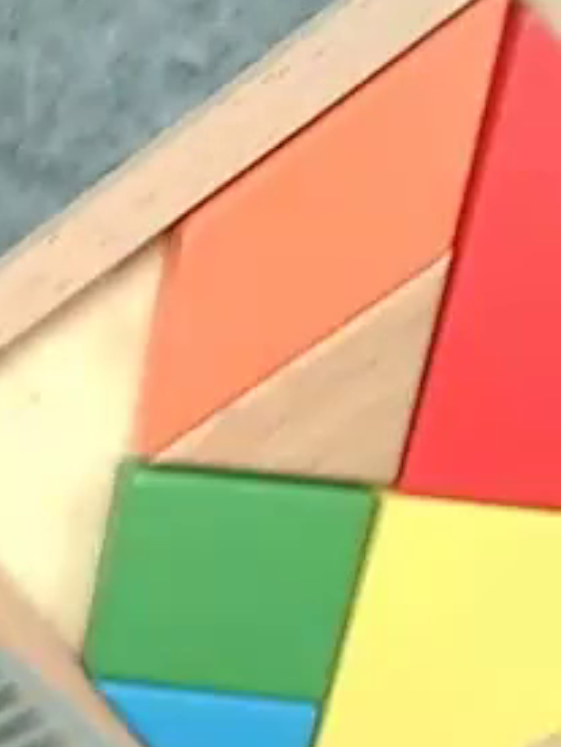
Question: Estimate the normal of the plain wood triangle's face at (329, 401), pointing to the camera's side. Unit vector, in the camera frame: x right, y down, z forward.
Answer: (0.31, 0.23, -0.92)

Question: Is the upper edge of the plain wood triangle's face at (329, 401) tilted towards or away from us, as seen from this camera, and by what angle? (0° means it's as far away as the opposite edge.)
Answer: 15 degrees towards us.

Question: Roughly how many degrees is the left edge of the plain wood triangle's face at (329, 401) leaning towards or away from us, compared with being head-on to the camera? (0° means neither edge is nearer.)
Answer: 21 degrees towards us.

